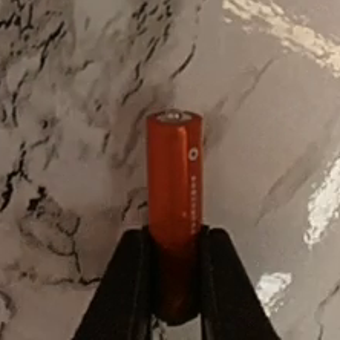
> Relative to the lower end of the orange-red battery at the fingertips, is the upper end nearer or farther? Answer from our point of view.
Nearer.
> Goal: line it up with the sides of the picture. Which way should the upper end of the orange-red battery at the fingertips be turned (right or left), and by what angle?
0 deg.
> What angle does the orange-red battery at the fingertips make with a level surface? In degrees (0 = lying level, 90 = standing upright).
2 deg.
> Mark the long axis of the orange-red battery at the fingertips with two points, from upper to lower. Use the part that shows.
(174, 111) and (174, 323)
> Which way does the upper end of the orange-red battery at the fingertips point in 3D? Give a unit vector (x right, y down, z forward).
x=0.00, y=-0.94, z=-0.33
